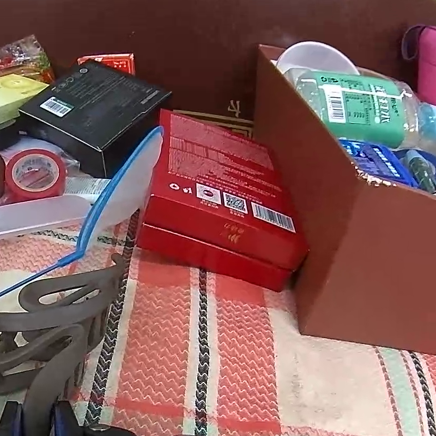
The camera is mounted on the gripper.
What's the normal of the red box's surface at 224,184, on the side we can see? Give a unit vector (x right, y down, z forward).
(0.37, -0.75, -0.54)
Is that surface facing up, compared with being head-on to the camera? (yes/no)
Yes.
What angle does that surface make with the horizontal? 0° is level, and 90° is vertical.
13 degrees.
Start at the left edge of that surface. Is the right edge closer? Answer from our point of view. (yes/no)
No.
